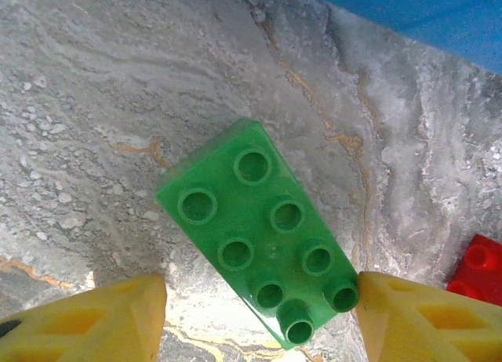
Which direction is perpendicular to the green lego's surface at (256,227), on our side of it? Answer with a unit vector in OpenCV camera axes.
x=0.18, y=0.30, z=-0.94
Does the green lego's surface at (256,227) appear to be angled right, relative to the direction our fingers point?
yes
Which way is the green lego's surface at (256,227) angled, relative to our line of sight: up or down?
down
